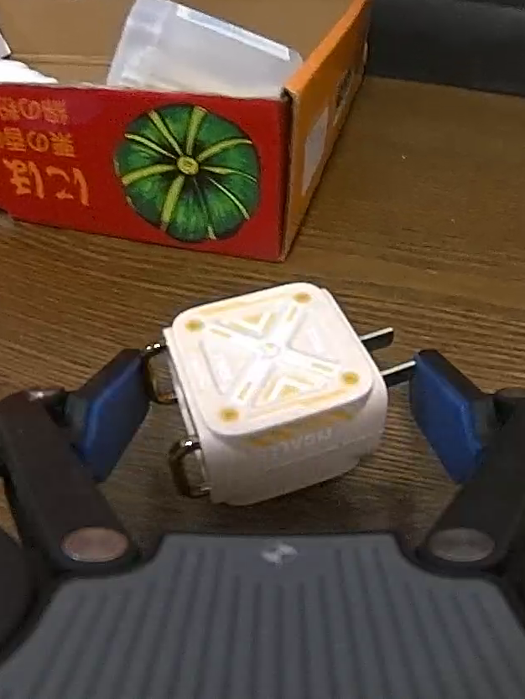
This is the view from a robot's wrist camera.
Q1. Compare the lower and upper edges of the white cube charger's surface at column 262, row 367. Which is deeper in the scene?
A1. The upper edge

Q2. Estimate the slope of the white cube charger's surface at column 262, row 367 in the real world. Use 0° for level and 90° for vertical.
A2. 3 degrees

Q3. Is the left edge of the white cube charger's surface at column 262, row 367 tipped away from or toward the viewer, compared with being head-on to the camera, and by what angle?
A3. 1 degree away from the viewer

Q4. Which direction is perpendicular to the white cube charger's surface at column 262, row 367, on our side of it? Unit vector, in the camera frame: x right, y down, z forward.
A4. (-0.02, -0.68, -0.73)

